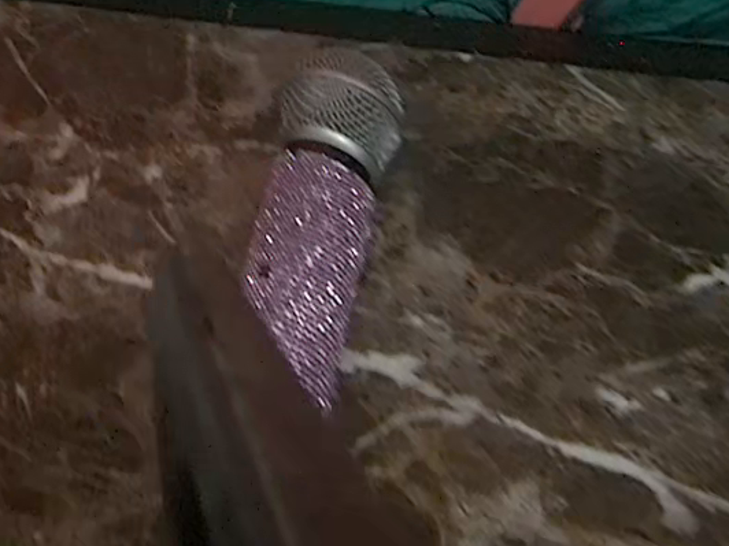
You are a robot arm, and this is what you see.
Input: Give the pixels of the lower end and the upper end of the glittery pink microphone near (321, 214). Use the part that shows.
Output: (288, 393) and (350, 50)
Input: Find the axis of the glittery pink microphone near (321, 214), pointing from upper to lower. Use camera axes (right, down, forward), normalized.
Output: x=-0.21, y=0.87, z=-0.44
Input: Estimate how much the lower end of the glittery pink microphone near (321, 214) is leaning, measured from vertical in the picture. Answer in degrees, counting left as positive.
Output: 10
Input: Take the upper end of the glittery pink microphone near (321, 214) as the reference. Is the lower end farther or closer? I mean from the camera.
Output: Closer.
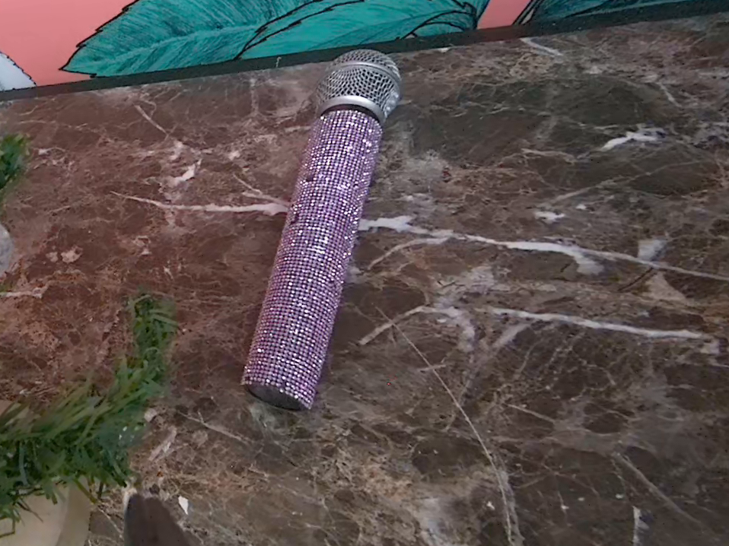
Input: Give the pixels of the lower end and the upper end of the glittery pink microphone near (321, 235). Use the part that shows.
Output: (276, 405) and (369, 50)
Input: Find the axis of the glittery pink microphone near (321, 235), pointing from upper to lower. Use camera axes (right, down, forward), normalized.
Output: x=-0.19, y=0.86, z=-0.47
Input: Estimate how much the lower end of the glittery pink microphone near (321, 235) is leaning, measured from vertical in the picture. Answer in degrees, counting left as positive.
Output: 15
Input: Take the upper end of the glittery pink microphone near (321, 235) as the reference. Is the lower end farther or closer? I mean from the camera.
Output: Closer.
